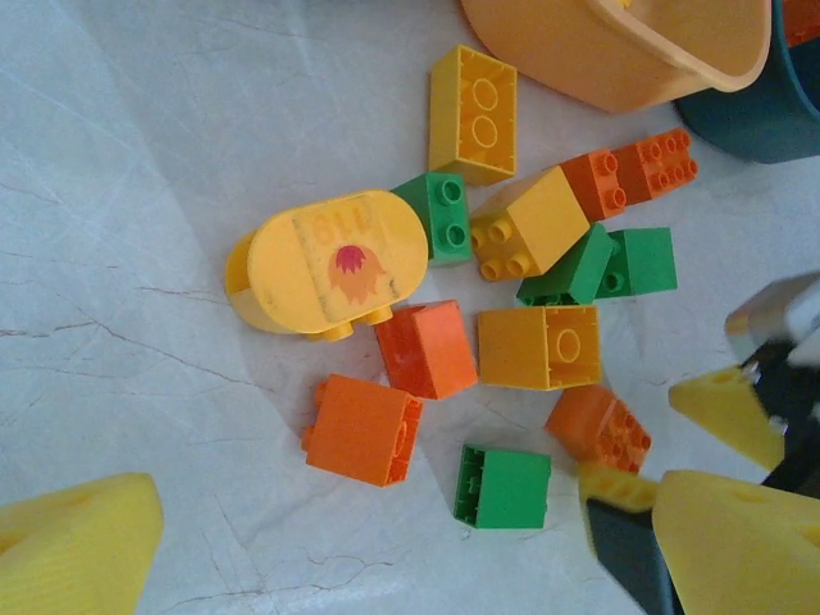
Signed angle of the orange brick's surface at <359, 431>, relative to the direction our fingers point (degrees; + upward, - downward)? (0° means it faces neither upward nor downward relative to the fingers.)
42
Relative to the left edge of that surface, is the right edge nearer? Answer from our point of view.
Yes.
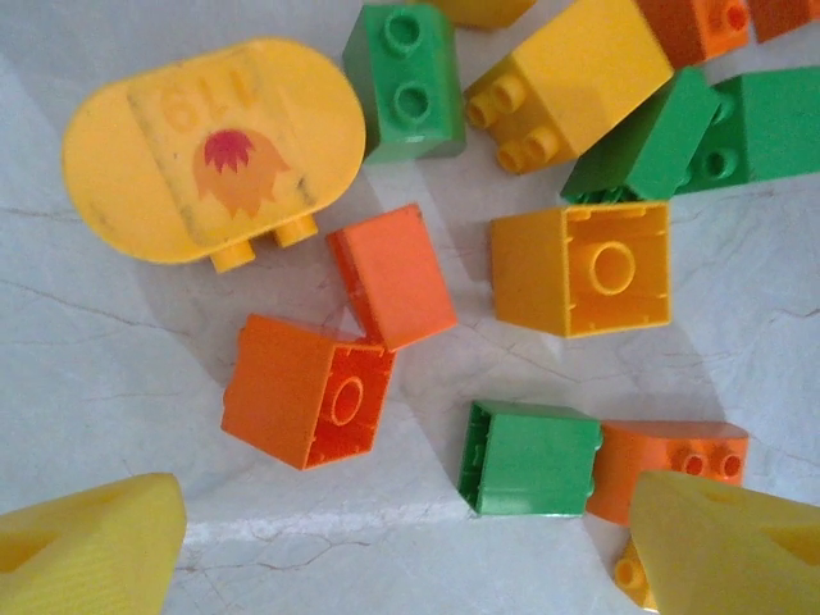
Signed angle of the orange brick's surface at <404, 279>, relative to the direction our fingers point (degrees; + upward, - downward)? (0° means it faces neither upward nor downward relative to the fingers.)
21
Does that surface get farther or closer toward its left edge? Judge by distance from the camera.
Closer.
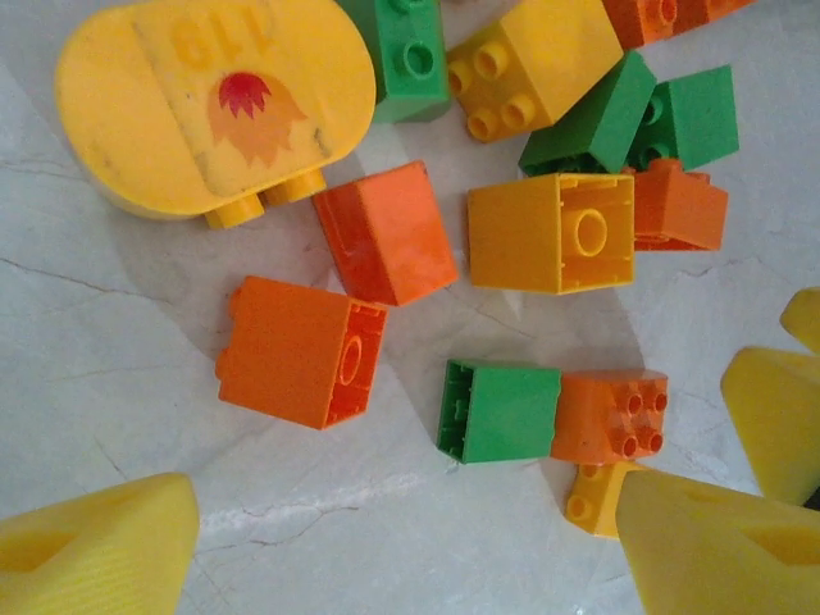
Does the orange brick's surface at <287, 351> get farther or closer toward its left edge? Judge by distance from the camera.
Farther.
